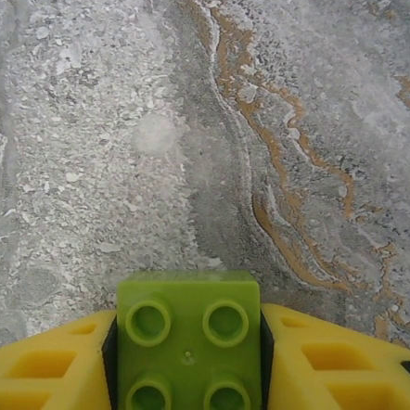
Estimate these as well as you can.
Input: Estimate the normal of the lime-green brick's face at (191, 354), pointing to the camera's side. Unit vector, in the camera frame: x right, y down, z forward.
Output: [0.02, -0.09, -1.00]
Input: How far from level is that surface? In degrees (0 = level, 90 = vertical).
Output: 3°
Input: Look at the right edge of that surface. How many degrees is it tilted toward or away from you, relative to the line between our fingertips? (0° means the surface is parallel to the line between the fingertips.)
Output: 2° toward
